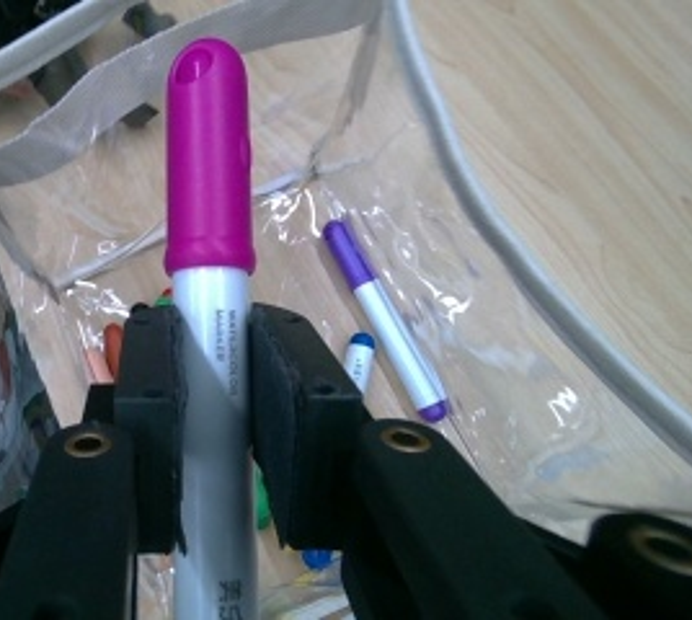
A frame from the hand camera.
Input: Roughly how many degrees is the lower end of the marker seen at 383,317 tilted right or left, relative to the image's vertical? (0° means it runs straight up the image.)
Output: right by 29°
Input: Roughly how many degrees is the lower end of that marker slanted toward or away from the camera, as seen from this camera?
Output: toward by 6°
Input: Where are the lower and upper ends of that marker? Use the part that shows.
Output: 440,418 and 330,222
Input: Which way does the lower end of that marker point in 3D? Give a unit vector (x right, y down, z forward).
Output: (0.46, 0.88, -0.14)
